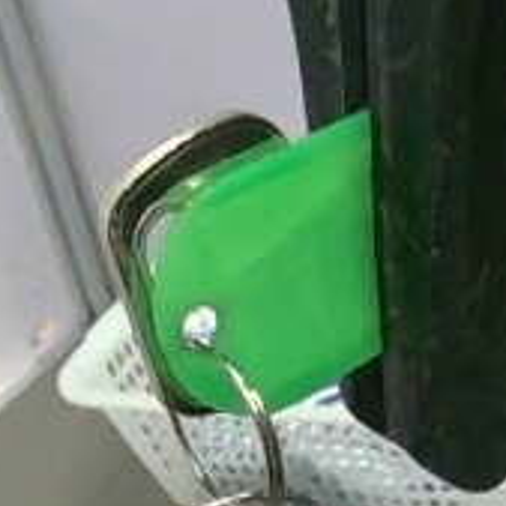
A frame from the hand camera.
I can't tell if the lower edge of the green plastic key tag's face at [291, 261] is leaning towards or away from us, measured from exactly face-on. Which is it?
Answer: away from us
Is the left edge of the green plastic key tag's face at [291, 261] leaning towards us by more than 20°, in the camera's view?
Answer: yes
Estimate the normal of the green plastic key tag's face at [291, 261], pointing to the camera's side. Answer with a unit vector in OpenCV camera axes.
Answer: (0.64, 0.13, -0.76)
